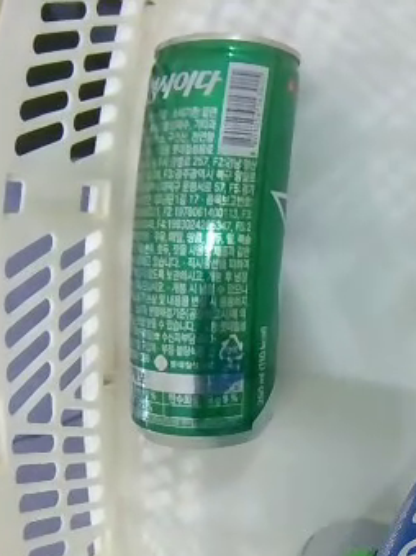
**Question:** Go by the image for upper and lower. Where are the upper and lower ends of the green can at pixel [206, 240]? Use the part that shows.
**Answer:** [232, 36] and [198, 445]

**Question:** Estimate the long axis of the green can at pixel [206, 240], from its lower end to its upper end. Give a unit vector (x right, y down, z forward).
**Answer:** [0.05, -0.99, -0.09]

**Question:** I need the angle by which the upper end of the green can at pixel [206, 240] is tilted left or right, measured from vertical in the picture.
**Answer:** Right by 5 degrees

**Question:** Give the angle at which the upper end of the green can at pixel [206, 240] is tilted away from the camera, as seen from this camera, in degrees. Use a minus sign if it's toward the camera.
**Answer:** -2

